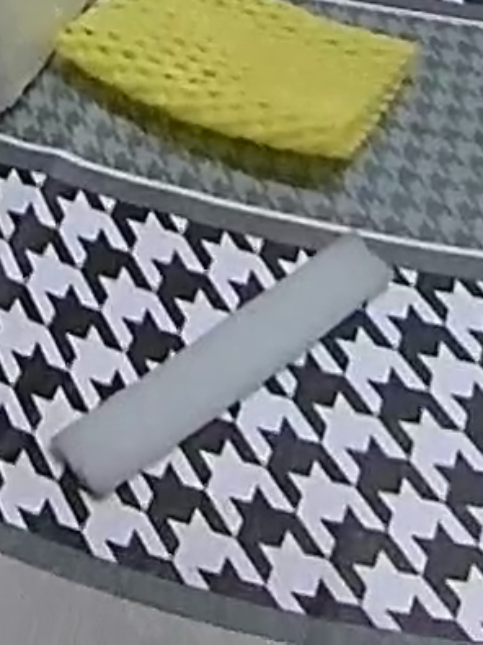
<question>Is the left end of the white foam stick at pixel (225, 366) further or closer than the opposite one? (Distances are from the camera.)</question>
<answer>closer</answer>
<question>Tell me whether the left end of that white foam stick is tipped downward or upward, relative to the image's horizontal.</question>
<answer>down</answer>
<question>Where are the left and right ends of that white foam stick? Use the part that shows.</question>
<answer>(67, 470) and (374, 249)</answer>
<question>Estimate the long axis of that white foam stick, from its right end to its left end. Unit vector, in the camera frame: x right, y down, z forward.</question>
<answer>[-0.74, 0.59, -0.33]</answer>
